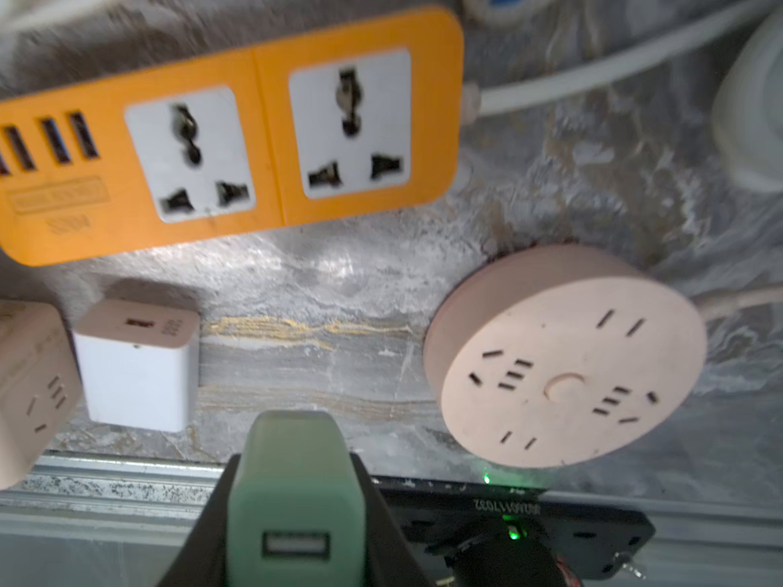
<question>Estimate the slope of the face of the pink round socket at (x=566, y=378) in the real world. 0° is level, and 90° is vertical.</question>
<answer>3°.</answer>
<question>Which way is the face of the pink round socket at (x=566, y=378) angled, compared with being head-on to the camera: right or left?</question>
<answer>Right.</answer>
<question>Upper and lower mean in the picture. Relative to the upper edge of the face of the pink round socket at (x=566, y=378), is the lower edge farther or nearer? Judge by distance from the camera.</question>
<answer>Farther.</answer>
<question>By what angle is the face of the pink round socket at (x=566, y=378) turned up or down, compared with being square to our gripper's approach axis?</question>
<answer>Down by 2°.</answer>
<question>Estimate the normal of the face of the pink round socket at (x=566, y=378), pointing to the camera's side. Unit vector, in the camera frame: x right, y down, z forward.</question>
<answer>(0.17, 0.49, -0.85)</answer>
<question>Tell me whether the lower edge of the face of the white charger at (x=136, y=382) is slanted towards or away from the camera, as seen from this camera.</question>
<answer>Away from the camera.</answer>
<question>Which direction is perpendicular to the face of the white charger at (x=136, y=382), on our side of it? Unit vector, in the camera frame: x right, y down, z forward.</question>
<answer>(0.22, 0.46, -0.86)</answer>
